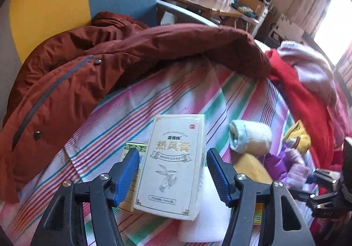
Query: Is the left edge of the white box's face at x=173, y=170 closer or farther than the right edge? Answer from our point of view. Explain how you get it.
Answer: Normal (right, down, forward): x=-0.17, y=-0.52, z=-0.83
Result: Farther
